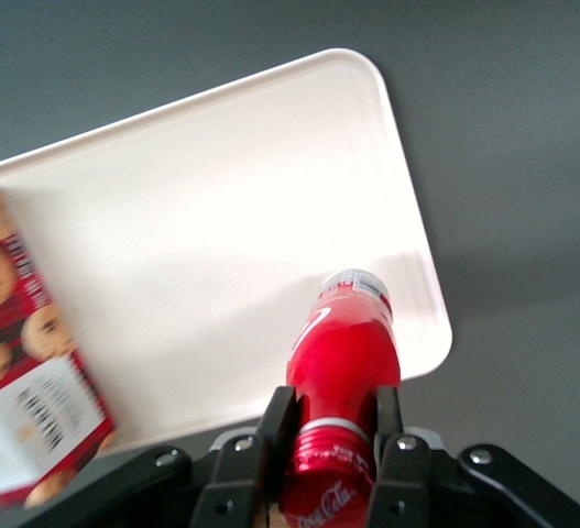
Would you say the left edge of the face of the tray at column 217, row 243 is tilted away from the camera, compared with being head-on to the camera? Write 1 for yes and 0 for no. 1
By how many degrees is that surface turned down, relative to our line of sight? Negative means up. 11
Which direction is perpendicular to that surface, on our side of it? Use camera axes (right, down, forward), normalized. x=-0.18, y=0.23, z=-0.96
